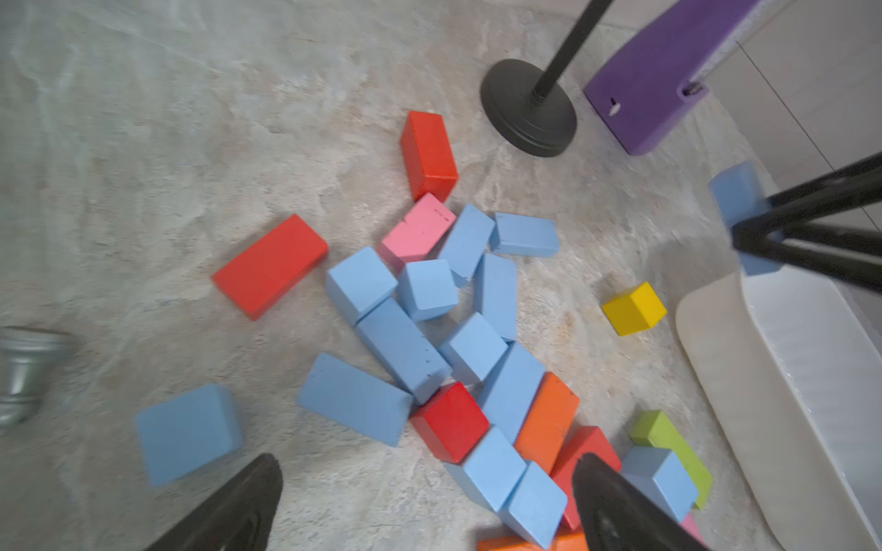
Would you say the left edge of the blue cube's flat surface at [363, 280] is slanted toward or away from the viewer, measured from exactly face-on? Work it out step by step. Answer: Normal (right, down, forward): (0.38, -0.36, -0.85)
Result: toward the viewer
